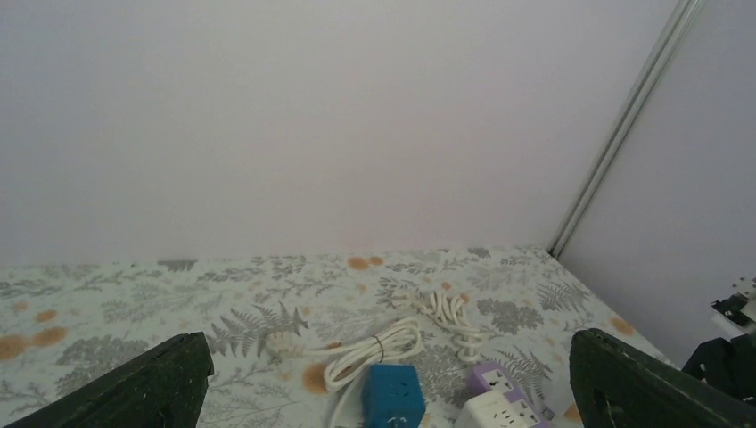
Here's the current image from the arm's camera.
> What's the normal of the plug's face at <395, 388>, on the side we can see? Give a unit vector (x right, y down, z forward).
(0.20, -0.84, -0.50)
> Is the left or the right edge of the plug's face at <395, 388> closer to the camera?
The left edge.
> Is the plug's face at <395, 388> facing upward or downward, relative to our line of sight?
Upward.
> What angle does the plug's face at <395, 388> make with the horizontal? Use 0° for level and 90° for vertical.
2 degrees.
